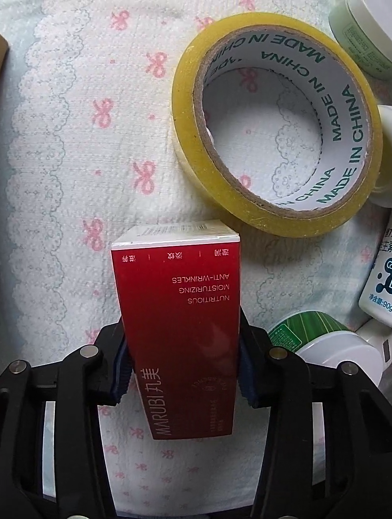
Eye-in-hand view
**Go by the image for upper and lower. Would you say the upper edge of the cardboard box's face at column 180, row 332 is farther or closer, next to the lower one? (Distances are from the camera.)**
closer

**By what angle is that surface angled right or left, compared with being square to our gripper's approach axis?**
0°

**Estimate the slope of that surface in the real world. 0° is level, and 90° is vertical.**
4°

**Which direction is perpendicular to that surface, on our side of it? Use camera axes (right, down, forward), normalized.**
x=0.05, y=0.29, z=-0.96

